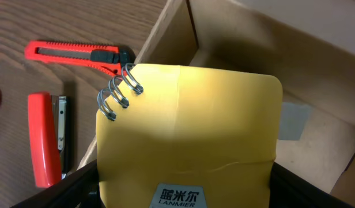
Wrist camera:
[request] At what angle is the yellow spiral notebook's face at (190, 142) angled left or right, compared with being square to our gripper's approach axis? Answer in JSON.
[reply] {"direction": "none", "degrees": 0}
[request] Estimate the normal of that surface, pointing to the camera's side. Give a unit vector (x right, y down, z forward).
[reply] x=-0.03, y=0.04, z=-1.00
